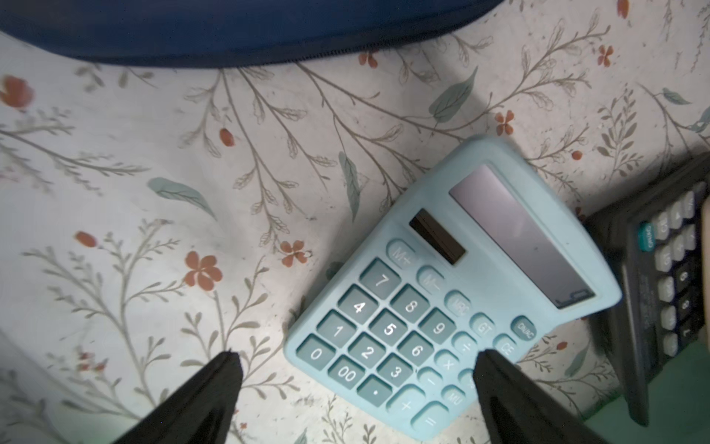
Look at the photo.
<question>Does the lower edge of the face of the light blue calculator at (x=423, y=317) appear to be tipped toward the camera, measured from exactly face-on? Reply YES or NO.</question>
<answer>NO</answer>
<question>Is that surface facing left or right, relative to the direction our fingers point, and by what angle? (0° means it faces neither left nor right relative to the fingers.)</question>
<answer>4 degrees right</answer>
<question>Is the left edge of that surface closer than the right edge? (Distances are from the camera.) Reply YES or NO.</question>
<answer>YES</answer>
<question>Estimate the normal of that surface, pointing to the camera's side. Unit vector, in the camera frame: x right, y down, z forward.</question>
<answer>(0.08, 0.27, -0.96)</answer>
